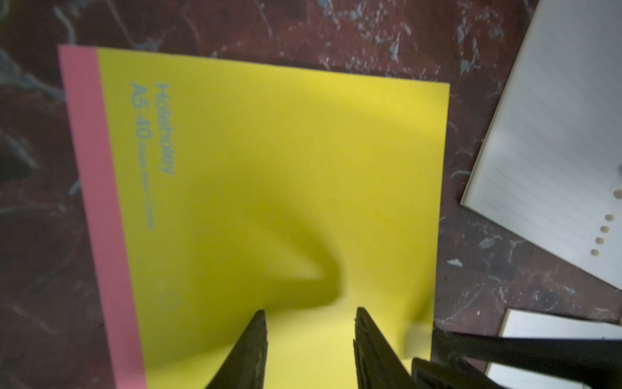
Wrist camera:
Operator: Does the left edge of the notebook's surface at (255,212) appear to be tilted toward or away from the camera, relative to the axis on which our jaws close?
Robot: toward the camera
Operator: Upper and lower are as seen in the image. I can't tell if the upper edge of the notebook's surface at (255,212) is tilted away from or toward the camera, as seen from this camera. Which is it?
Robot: toward the camera
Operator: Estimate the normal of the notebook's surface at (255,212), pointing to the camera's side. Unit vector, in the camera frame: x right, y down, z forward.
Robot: [0.30, 0.15, -0.94]
